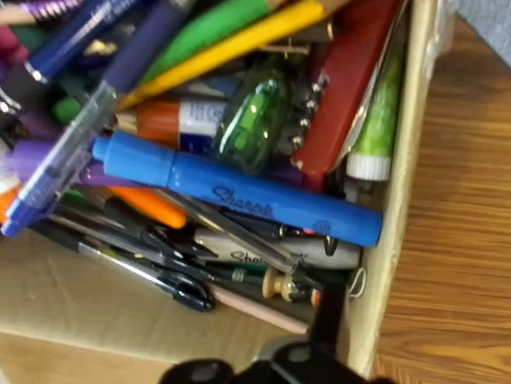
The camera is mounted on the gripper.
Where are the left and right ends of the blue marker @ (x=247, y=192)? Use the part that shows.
(x=93, y=145) and (x=380, y=232)
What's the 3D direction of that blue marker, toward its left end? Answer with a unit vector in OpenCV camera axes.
(-0.95, -0.29, -0.09)
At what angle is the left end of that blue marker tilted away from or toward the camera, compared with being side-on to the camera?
5 degrees toward the camera.
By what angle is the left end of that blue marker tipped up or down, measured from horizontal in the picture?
17 degrees up.
